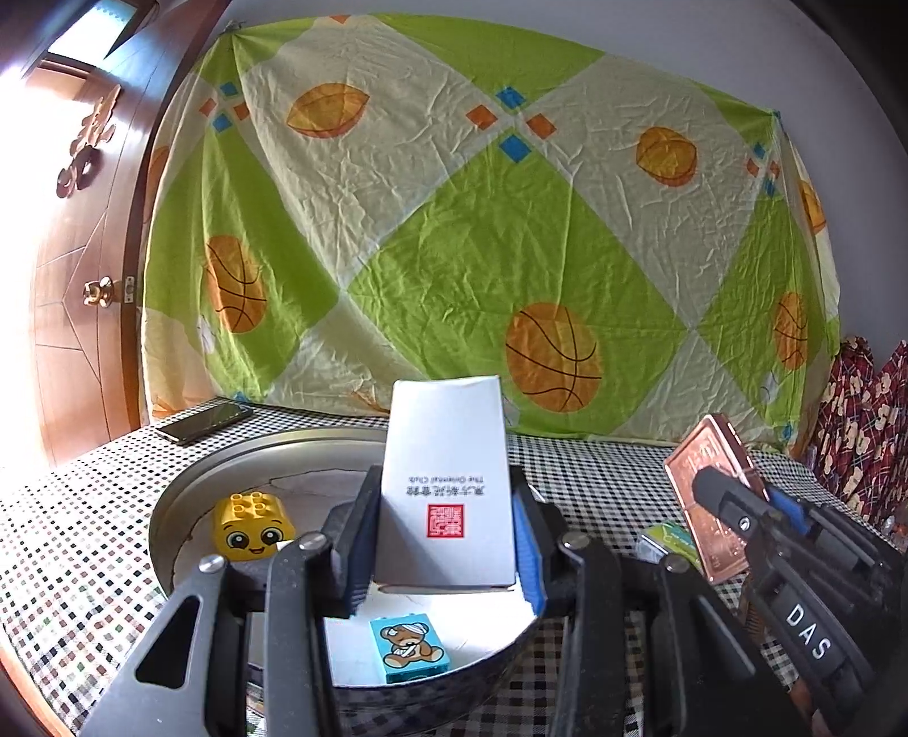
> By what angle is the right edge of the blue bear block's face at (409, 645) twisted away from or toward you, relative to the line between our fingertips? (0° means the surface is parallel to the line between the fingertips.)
3 degrees away.
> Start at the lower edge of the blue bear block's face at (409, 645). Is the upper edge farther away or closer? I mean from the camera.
Farther away.
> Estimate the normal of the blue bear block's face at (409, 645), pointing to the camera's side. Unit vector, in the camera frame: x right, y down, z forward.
x=0.07, y=-0.99, z=-0.08
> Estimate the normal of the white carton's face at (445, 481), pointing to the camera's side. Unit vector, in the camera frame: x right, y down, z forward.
x=-0.05, y=-0.66, z=-0.75
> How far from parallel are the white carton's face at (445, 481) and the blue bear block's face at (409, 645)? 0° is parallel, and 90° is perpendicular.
44 degrees.
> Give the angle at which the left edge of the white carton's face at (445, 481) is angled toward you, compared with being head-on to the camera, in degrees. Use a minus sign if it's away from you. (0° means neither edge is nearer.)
-4
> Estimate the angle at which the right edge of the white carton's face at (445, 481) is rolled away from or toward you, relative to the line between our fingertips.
5 degrees toward.
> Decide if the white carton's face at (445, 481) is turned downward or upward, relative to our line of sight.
Up.
